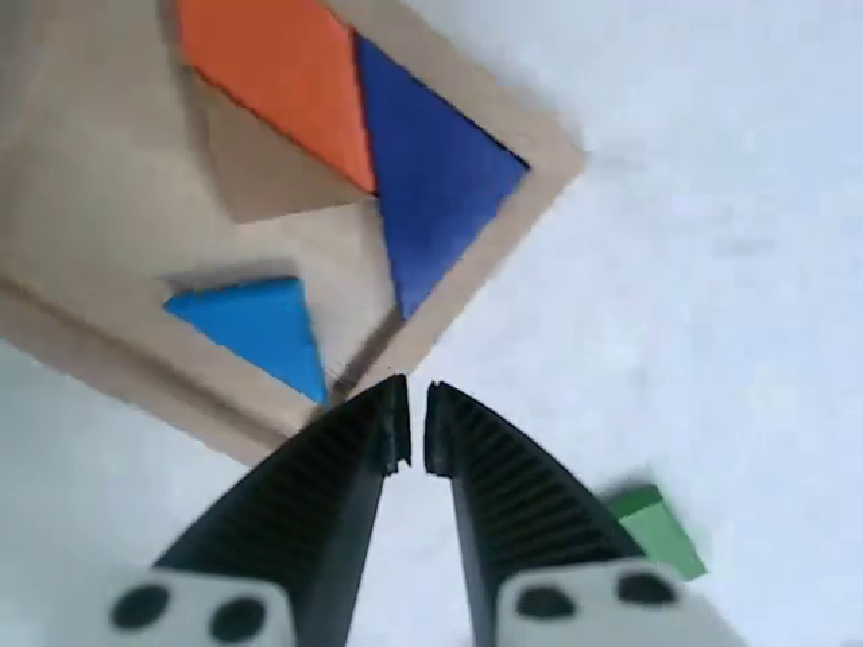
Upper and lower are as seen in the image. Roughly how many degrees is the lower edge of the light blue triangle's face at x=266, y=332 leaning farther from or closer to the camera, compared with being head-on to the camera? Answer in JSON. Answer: {"direction": "farther", "degrees": 27}
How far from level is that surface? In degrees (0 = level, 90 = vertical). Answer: 2 degrees.
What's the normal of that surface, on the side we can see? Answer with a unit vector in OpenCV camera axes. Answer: x=0.01, y=0.42, z=-0.91
